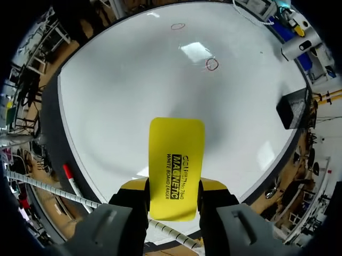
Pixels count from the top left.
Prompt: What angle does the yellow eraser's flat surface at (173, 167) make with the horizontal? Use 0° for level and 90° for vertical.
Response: 1°.

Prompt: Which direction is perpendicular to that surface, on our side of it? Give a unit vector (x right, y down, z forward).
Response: x=-0.03, y=-0.09, z=-1.00

